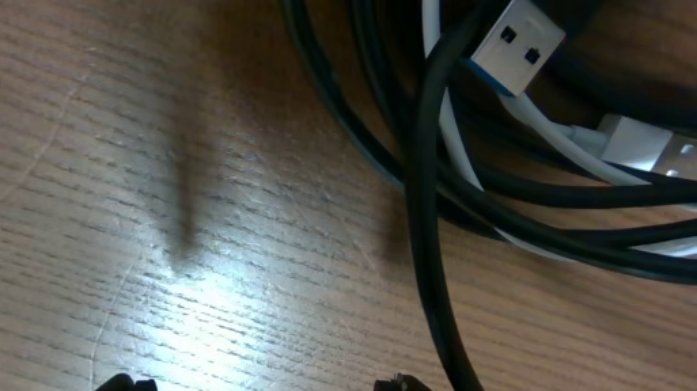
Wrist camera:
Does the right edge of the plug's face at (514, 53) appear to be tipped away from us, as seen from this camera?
Yes
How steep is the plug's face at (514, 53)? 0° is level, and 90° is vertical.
2°
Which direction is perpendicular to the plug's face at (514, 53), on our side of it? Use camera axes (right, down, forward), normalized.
x=0.19, y=0.31, z=-0.93
